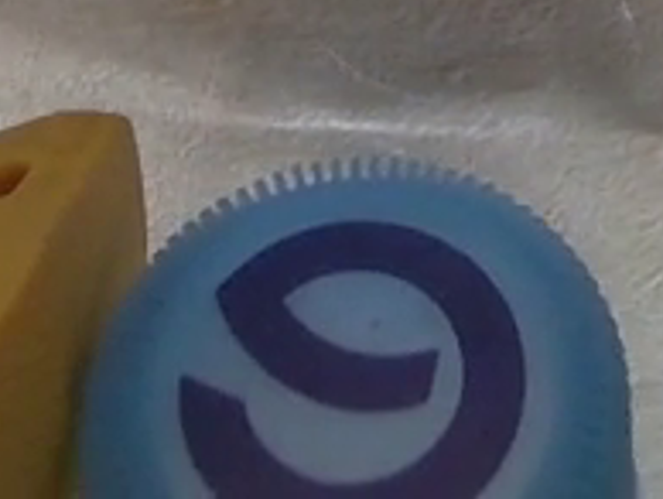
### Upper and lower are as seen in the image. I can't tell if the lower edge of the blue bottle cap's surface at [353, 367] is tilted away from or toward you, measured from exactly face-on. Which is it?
toward me

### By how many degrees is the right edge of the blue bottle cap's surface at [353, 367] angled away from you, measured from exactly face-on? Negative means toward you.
-4

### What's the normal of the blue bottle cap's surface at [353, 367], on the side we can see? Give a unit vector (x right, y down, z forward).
x=-0.07, y=-0.55, z=-0.84

